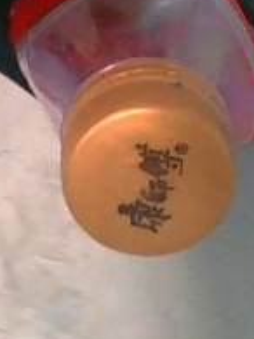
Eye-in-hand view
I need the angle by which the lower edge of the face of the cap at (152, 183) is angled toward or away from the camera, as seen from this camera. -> 29° away
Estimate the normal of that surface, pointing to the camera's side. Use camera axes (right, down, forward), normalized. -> (-0.02, 0.47, -0.88)
